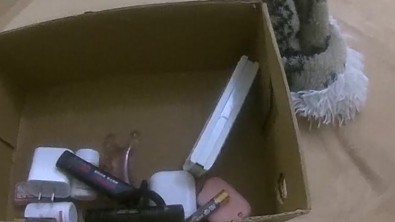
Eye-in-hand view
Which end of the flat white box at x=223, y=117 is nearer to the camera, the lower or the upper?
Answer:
the lower end
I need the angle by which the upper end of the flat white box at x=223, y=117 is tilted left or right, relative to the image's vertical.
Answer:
right by 26 deg
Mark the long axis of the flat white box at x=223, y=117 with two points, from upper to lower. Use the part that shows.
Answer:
x=251, y=58 and x=194, y=175
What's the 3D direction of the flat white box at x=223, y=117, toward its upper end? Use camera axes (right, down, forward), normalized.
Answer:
x=0.43, y=-0.81, z=0.40
